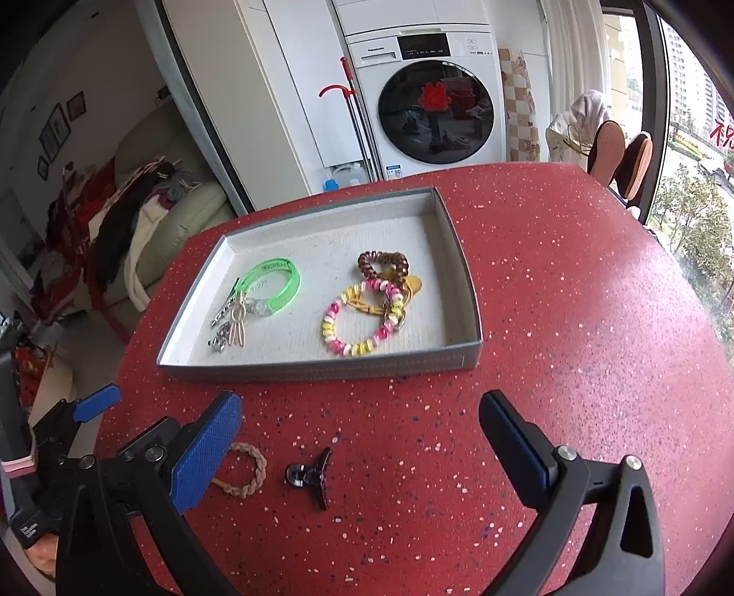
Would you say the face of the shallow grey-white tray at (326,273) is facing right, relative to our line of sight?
no

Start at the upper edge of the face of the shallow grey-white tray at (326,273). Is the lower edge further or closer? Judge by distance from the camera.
closer

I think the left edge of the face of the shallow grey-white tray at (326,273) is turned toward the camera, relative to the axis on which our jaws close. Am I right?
no

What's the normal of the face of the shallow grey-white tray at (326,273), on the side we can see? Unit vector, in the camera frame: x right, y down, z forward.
x=-0.22, y=-0.66, z=-0.72

